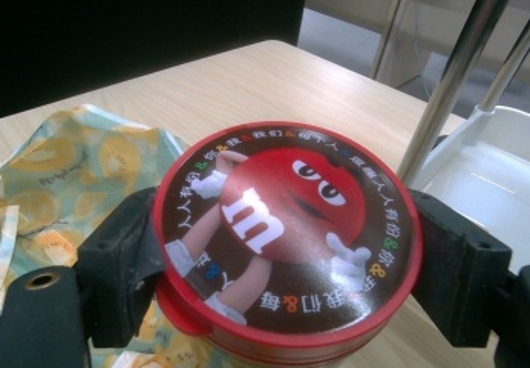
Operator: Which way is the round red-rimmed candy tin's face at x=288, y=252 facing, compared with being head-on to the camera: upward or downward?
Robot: up
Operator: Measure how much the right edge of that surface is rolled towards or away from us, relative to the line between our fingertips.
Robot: 1 deg away
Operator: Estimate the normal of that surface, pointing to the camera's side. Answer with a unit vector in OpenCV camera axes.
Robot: [0.07, -0.62, -0.78]
